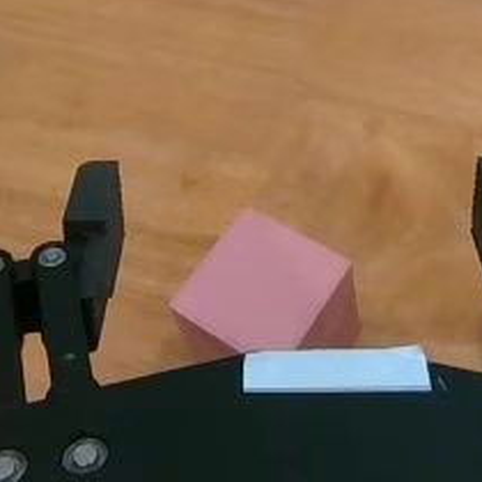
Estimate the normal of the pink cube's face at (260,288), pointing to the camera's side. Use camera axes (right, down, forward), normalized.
[-0.17, -0.56, -0.81]
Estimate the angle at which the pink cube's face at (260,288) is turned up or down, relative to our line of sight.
32 degrees up
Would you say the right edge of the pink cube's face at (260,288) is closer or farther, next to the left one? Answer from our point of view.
Closer
